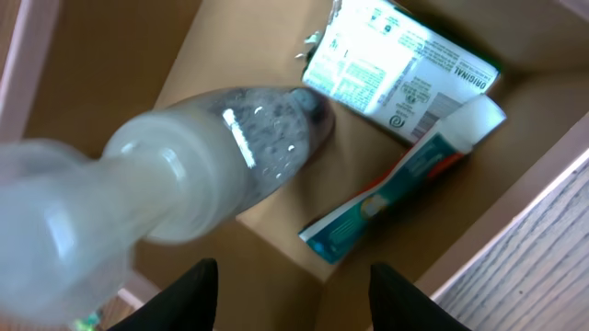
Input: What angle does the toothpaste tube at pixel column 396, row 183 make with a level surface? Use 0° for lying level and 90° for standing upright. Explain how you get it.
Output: Ends: right column 493, row 103; left column 311, row 252
Axis, left to right (right, down, forward): x=0.55, y=-0.63, z=-0.55
Up: x=-0.22, y=0.25, z=-0.94
Result: 14°
